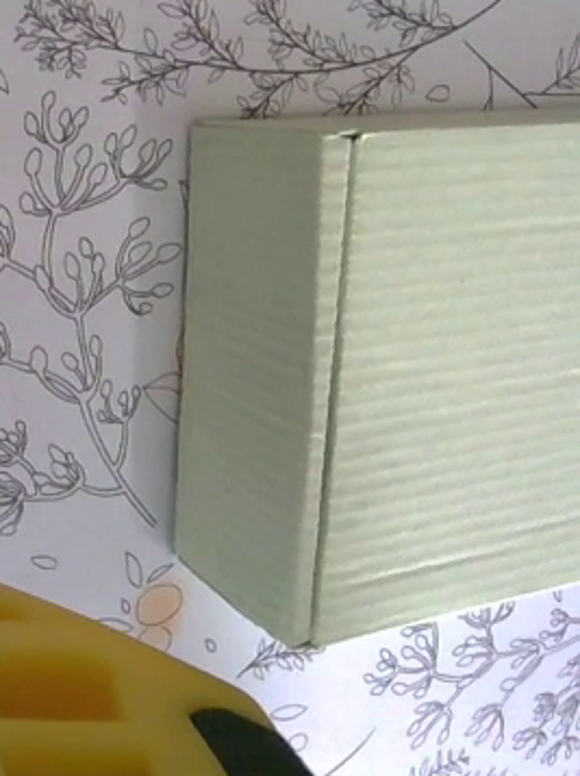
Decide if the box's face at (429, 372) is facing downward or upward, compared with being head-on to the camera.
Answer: down
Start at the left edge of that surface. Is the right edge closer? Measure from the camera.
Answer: no
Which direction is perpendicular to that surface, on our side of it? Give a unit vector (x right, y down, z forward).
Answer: x=0.65, y=0.28, z=-0.70
